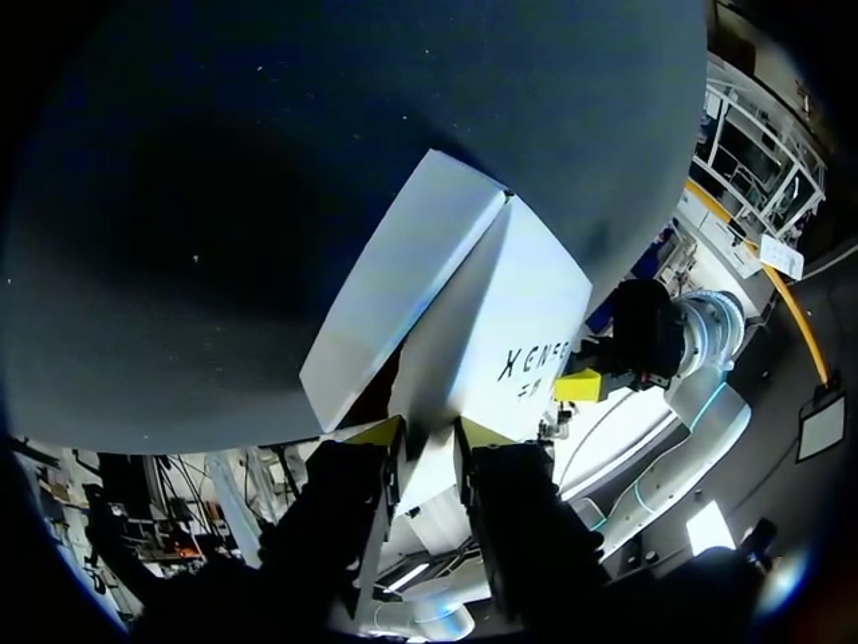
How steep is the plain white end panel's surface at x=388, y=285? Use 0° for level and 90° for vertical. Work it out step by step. Normal (right, down, forward): (-0.57, 0.03, -0.82)
Up: (0.53, 0.71, -0.47)
Result: 84 degrees
